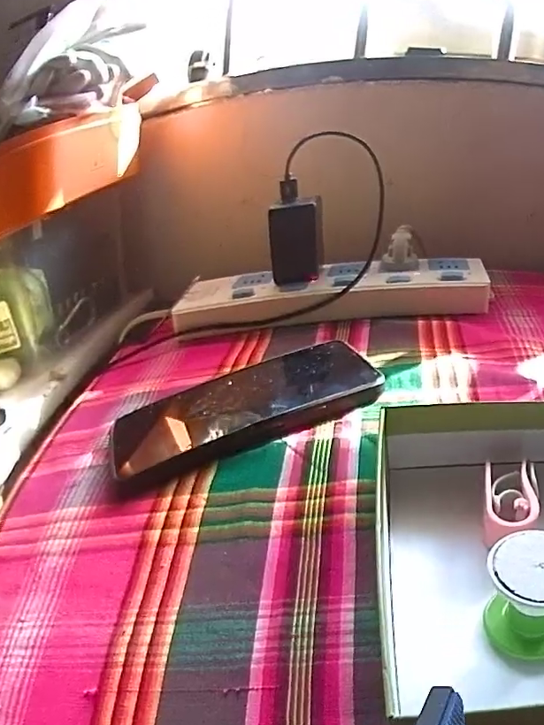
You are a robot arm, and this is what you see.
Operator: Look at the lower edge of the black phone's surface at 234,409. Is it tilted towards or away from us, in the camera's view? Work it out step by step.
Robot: Normal (right, down, forward): [-0.17, -0.89, -0.43]
Result: Towards us.
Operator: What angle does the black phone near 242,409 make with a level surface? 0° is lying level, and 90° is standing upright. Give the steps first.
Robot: Ends: right 379,363; left 110,466
Axis, left to right (right, down, forward): [0.94, -0.27, 0.20]
Up: [-0.17, -0.89, -0.43]
Result: 0 degrees.
